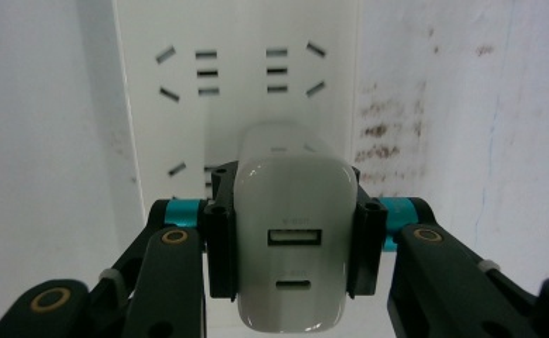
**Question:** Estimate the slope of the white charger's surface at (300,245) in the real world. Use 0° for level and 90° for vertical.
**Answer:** 1°

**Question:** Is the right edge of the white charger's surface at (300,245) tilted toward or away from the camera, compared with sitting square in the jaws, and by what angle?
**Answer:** away by 2°

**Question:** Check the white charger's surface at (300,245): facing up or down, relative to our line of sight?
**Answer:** down

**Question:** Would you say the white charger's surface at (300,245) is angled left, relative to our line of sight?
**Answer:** no

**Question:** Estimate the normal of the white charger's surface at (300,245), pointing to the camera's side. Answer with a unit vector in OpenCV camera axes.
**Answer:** [0.11, 0.28, -0.95]

